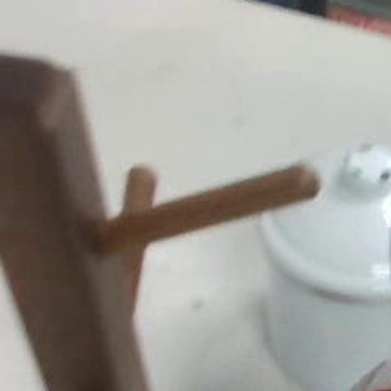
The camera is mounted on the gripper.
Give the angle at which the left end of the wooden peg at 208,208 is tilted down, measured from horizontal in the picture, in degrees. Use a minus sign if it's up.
16
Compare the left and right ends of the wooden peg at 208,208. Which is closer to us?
The right end
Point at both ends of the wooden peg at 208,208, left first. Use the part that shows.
93,242 and 317,176
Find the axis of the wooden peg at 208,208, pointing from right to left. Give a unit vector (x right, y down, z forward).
(-0.77, 0.27, 0.58)
